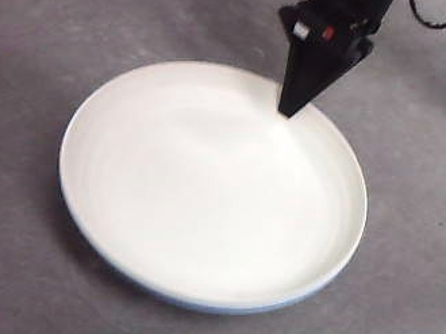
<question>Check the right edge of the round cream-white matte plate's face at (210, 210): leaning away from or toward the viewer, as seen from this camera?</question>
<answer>Away from the viewer.</answer>
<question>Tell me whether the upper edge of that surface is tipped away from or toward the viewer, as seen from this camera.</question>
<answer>Away from the viewer.</answer>
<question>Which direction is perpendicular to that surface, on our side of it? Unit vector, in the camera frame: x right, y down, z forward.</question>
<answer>x=0.19, y=-0.58, z=-0.79</answer>
